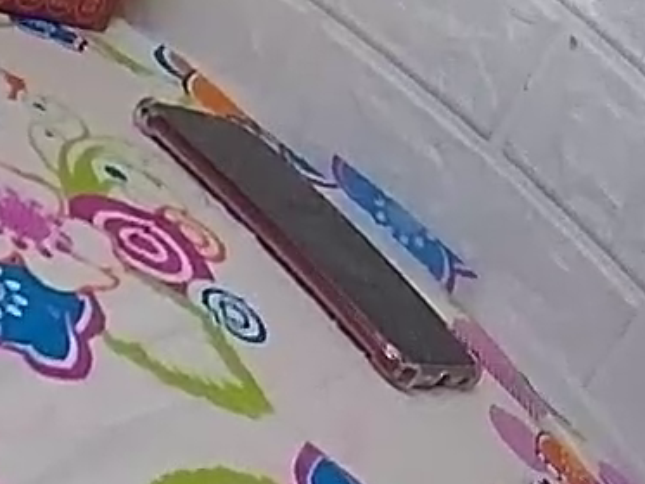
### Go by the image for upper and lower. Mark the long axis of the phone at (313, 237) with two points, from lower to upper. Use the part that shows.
(460, 399) and (154, 88)

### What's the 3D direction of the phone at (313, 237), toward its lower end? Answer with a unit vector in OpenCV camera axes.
x=0.65, y=0.62, z=-0.44

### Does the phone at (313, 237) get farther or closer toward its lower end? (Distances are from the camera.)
Closer.

